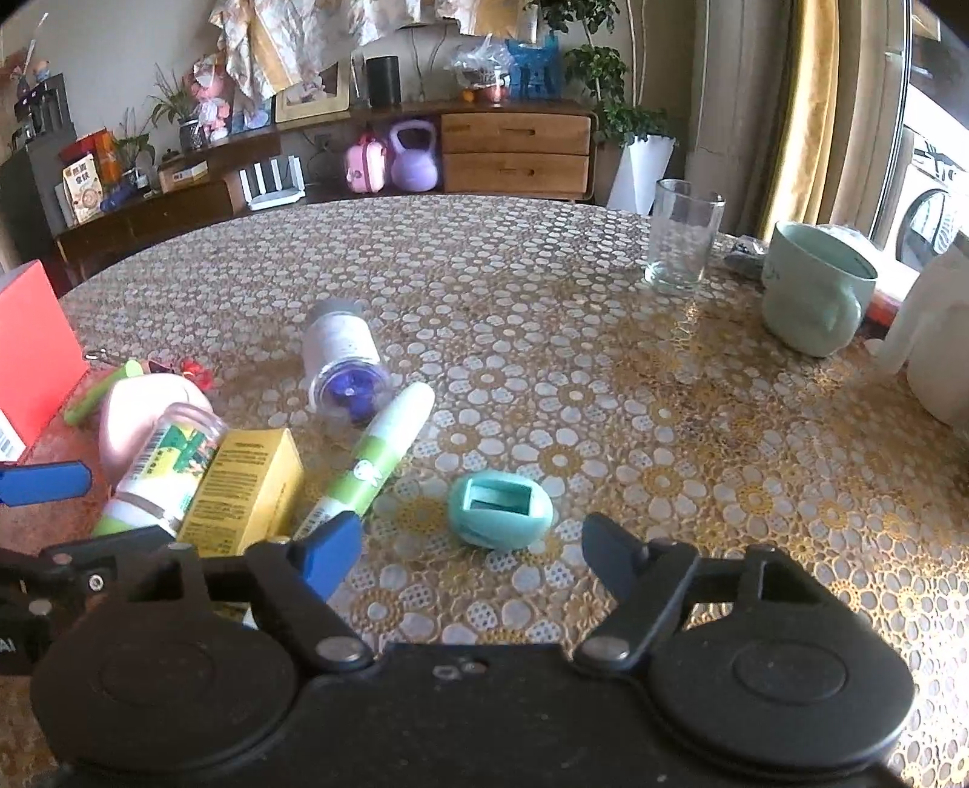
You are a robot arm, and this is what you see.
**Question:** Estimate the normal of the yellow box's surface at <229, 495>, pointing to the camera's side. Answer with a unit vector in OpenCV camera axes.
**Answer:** [0.01, -0.74, -0.68]

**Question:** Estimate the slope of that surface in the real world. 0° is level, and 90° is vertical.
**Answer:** 1 deg

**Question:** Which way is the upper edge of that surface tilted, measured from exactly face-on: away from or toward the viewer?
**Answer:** away from the viewer

